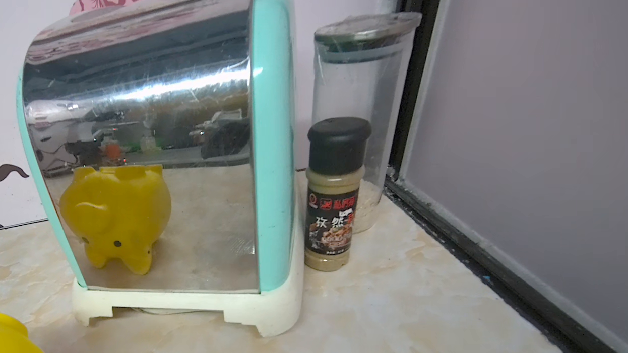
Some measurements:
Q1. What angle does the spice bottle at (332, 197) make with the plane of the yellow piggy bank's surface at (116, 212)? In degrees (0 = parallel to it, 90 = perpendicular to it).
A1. 4°.

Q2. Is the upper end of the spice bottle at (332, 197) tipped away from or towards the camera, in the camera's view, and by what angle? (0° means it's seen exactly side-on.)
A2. 21° towards the camera.

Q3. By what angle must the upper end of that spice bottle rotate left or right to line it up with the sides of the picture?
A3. Turn it 5° left.

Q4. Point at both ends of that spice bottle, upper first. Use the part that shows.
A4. (338, 117) and (326, 271)

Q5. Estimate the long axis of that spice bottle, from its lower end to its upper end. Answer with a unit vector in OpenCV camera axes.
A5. x=0.00, y=-0.95, z=-0.30

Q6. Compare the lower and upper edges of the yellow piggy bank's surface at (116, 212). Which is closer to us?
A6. The upper edge.

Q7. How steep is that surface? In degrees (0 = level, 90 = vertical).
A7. 86°.

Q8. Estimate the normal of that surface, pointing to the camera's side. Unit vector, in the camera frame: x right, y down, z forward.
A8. x=0.11, y=0.36, z=-0.93

